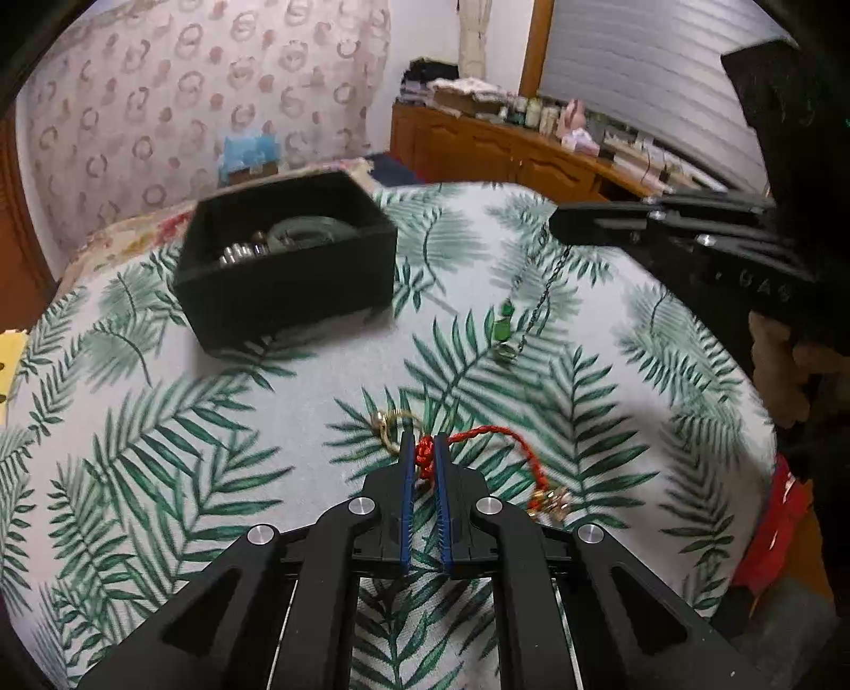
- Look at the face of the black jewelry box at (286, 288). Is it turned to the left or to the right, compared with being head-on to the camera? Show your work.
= Normal (right, down, forward): (0.44, 0.70, -0.57)
Result: To the right
